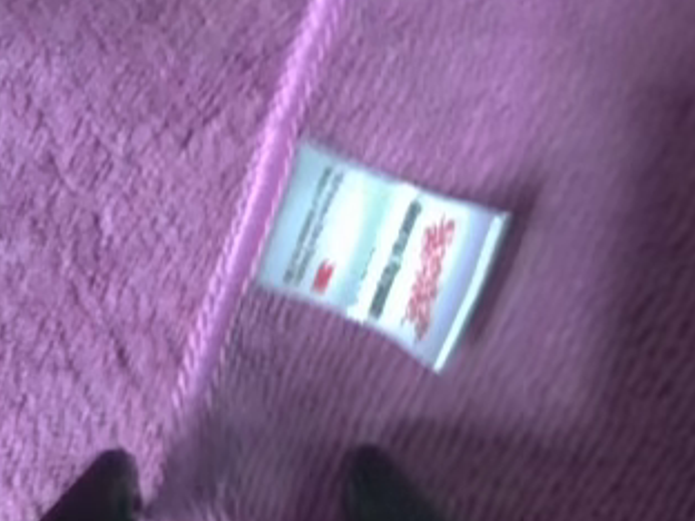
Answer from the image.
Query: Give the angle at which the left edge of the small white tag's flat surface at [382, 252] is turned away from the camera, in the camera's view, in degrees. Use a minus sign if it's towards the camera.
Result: -10
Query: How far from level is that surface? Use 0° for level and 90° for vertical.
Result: 2 degrees
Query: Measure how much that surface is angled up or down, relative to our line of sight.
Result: 4 degrees down
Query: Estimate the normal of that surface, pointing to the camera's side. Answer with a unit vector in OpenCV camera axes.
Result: (0.13, 0.09, -0.99)
